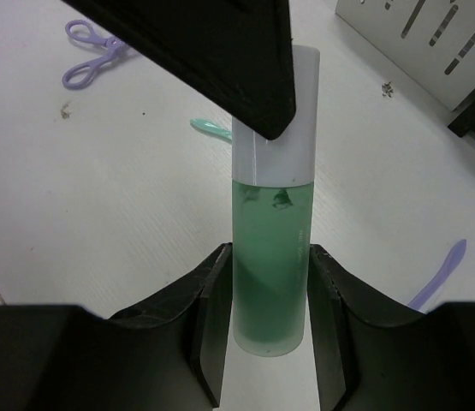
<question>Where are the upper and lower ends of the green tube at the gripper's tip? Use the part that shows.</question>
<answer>x=276, y=180 and x=264, y=356</answer>
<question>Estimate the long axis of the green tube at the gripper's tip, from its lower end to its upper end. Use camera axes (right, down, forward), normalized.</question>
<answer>x=0.03, y=-0.95, z=-0.32</answer>
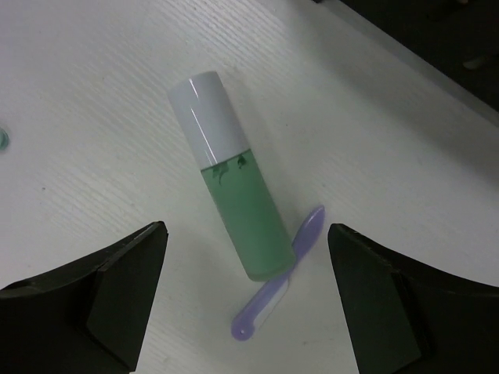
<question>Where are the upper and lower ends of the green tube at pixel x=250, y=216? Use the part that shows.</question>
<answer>x=226, y=159 and x=276, y=276</answer>
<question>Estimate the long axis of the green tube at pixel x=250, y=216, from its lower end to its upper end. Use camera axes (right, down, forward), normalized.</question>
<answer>x=-0.38, y=-0.91, z=-0.18</answer>
